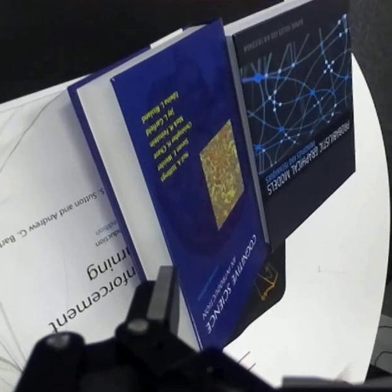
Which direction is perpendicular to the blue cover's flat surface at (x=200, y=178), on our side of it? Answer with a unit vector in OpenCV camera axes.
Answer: (0.89, 0.00, -0.46)
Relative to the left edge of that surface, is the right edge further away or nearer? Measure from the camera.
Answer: further away
